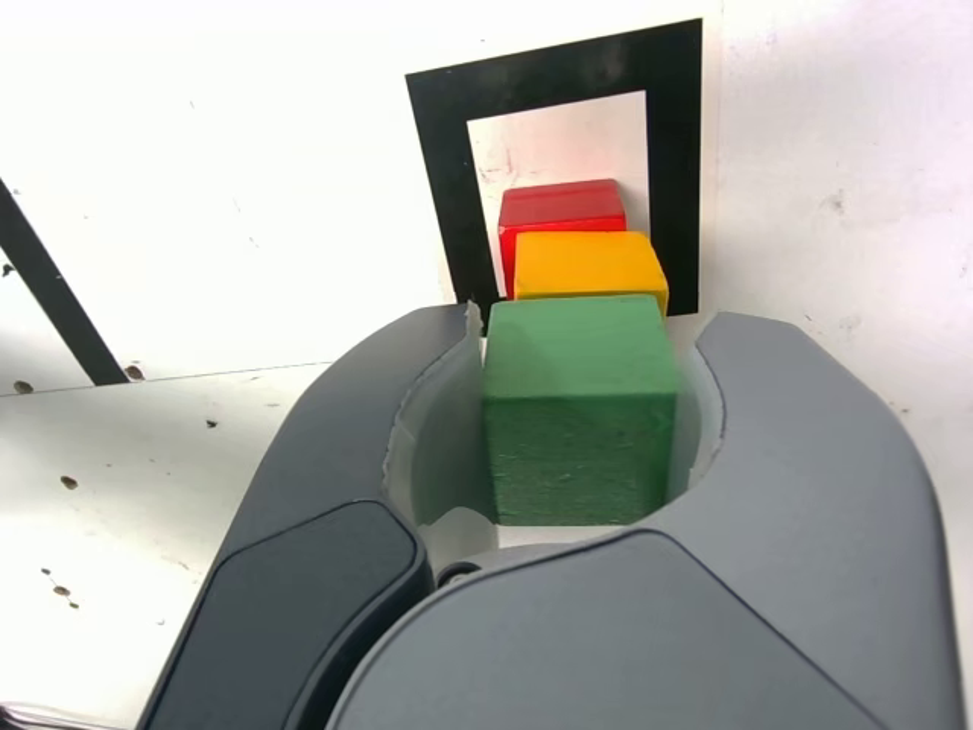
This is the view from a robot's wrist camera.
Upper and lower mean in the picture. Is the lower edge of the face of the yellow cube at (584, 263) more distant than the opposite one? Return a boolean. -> False
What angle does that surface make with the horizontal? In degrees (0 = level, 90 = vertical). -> 88 degrees
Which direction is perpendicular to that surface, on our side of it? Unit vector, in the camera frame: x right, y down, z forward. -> [-0.07, -0.81, -0.58]
